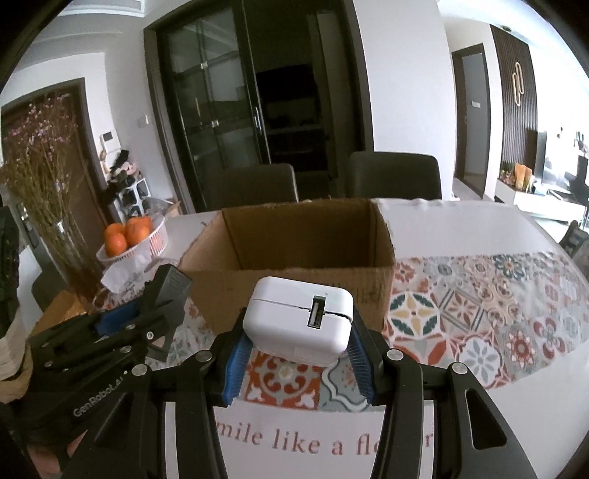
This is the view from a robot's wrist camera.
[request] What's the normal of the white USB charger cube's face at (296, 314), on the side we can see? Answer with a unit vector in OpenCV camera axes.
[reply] x=-0.03, y=-0.61, z=-0.79
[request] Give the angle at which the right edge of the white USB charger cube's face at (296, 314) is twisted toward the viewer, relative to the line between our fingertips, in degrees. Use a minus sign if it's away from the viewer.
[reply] 1
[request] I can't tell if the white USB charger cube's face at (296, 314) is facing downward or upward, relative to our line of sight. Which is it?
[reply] Up
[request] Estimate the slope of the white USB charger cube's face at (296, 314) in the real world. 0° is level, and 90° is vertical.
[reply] 21°
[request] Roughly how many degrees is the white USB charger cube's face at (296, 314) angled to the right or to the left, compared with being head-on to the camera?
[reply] Left by 1°
